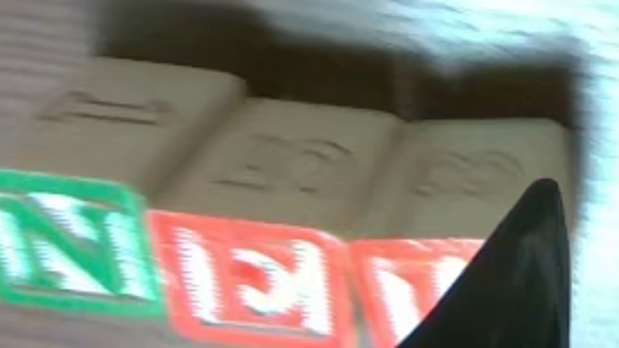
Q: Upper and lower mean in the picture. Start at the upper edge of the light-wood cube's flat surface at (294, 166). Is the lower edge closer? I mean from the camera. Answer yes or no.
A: Yes.
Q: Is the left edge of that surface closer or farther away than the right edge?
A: Farther away.
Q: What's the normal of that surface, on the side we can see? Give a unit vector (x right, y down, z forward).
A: (-0.12, -0.75, -0.66)
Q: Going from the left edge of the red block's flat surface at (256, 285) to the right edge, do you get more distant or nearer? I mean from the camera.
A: Nearer.
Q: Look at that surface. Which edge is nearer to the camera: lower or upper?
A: Upper.
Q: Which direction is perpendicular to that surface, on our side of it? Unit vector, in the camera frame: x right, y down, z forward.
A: (-0.40, 0.60, -0.69)
